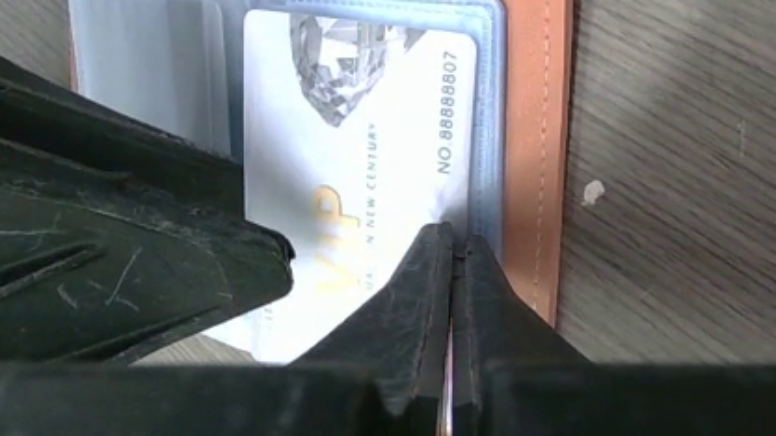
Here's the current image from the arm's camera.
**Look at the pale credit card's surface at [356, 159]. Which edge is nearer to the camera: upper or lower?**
Upper

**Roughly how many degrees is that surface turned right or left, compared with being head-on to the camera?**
Left by 33°

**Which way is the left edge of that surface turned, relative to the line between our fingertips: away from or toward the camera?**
Away

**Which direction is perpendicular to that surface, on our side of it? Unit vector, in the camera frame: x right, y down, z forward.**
[-0.48, 0.31, -0.82]

